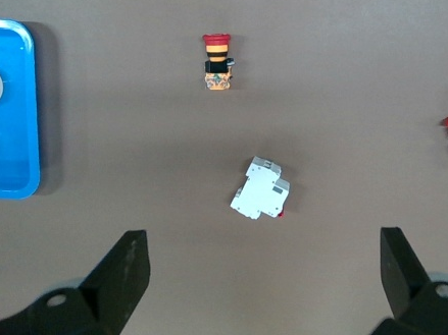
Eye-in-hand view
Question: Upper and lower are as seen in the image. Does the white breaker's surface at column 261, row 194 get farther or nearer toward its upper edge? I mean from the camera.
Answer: Nearer

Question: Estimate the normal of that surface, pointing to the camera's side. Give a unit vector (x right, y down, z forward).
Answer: x=-0.21, y=0.30, z=-0.93

